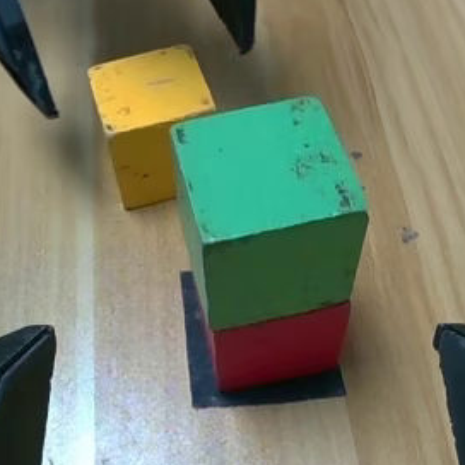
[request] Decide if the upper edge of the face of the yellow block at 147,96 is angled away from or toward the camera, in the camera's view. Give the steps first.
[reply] Normal (right, down, forward): (0.00, -0.62, -0.79)
Result: Away
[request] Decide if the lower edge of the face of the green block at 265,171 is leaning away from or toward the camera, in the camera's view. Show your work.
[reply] Normal (right, down, forward): (0.00, -0.61, -0.80)
Result: Toward
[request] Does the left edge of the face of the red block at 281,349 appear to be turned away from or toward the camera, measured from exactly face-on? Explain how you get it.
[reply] Normal (right, down, forward): (0.23, 0.73, -0.65)
Result: Toward
